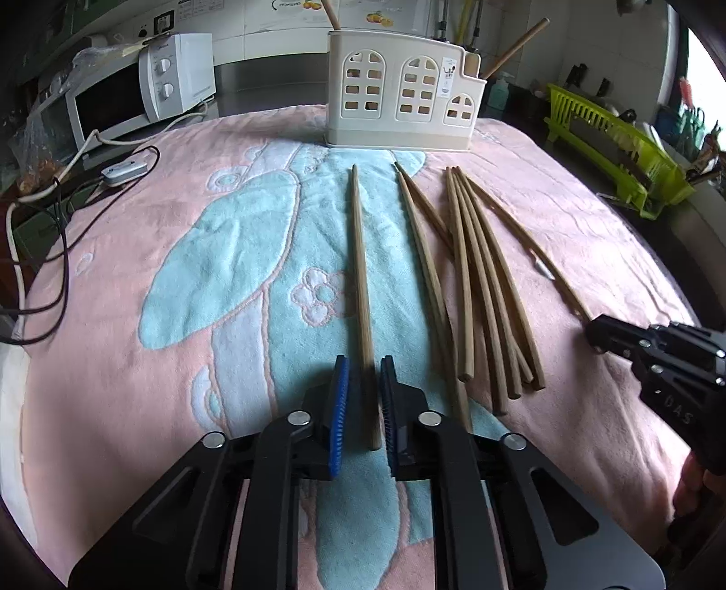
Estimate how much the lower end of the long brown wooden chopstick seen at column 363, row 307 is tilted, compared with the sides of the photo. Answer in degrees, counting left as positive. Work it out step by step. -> Ends: lower column 373, row 450; upper column 353, row 164
Result: -4
